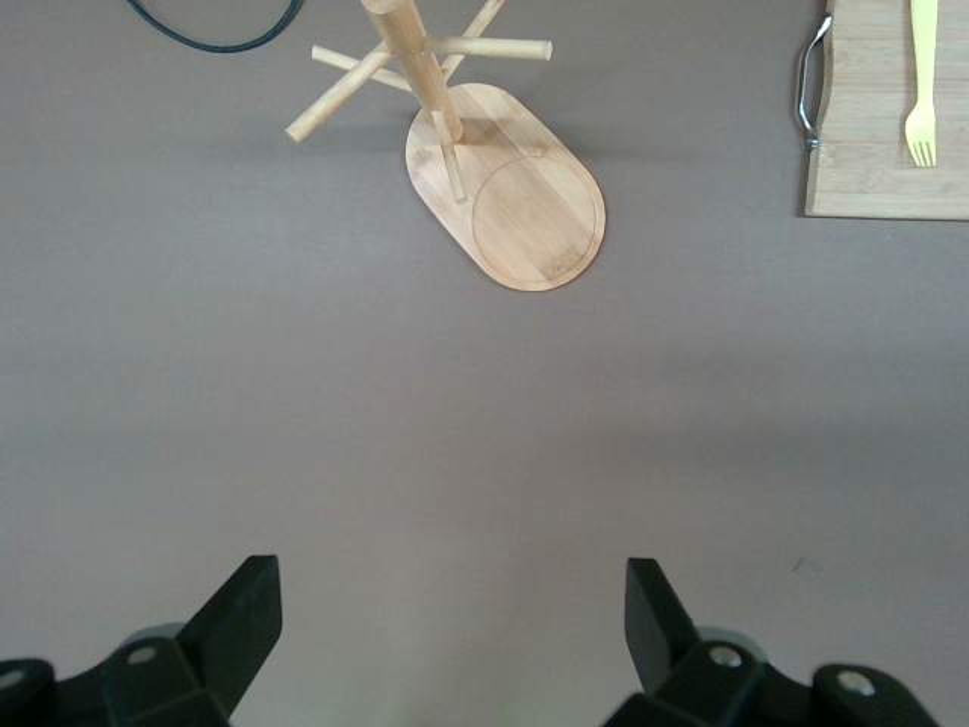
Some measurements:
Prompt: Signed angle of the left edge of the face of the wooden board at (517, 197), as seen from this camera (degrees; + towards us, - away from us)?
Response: 0

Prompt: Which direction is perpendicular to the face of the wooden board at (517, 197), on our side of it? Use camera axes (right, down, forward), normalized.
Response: x=-0.06, y=0.14, z=-0.99

